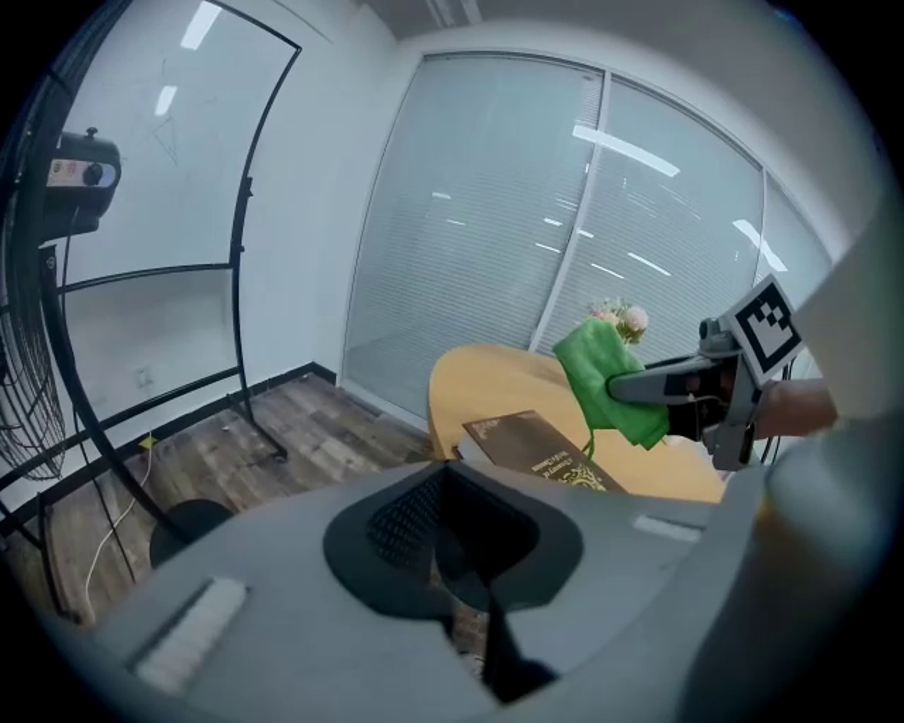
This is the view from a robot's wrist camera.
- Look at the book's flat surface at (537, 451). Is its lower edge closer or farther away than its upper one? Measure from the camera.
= closer
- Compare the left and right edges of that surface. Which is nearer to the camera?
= left
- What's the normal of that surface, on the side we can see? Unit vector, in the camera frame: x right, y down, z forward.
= x=0.30, y=-0.88, z=-0.37
